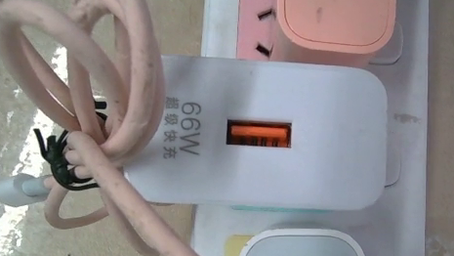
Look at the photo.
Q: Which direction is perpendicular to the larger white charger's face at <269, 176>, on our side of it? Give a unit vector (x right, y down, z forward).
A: x=-0.02, y=-0.17, z=-0.98
